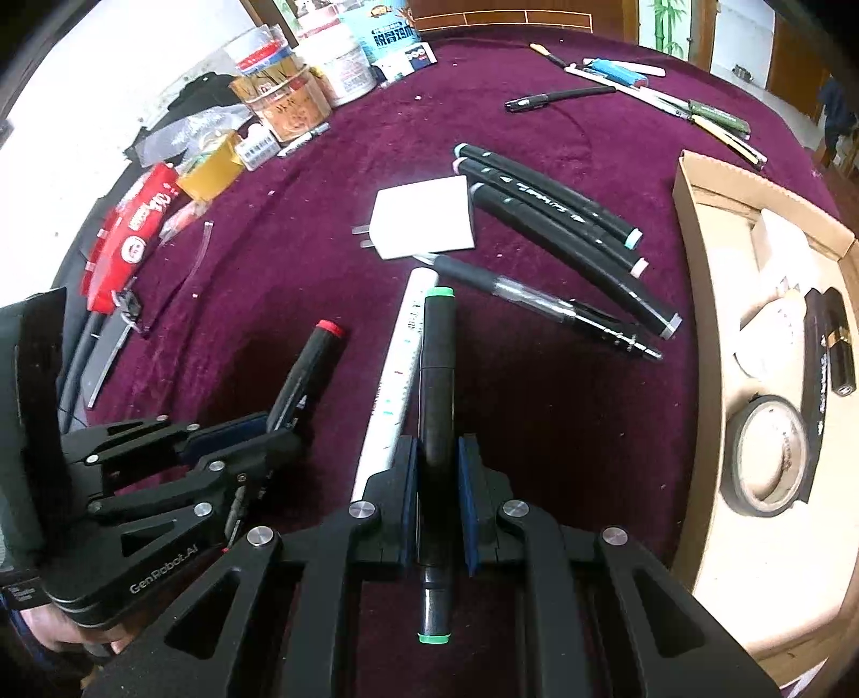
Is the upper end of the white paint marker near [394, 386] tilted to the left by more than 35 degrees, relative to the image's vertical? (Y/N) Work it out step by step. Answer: Ends: upper [426, 268]; lower [365, 504]
Result: N
